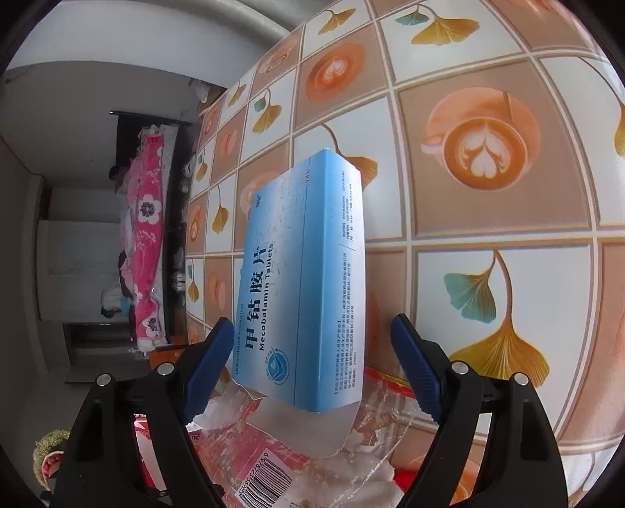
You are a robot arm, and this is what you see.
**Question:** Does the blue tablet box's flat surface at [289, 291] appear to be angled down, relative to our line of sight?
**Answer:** No.

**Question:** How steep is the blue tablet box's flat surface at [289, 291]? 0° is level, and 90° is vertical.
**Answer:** 12°.

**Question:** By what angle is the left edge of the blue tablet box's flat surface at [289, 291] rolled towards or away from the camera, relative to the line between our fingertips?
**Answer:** Away by 42°.

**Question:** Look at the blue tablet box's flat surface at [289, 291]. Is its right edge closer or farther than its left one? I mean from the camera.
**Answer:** Closer.

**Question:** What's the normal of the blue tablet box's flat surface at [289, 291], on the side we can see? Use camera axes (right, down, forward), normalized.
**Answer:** (-0.67, -0.25, -0.70)

